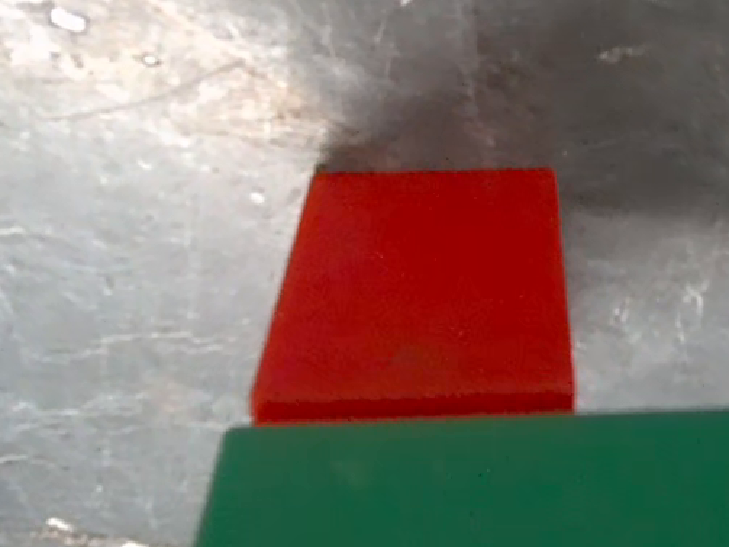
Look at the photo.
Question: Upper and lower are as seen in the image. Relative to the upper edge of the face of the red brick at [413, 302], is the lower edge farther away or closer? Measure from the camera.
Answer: Closer.

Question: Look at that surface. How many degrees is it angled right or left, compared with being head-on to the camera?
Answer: 5° left.

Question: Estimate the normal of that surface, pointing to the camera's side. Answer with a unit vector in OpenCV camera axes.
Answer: (-0.09, -0.75, -0.65)

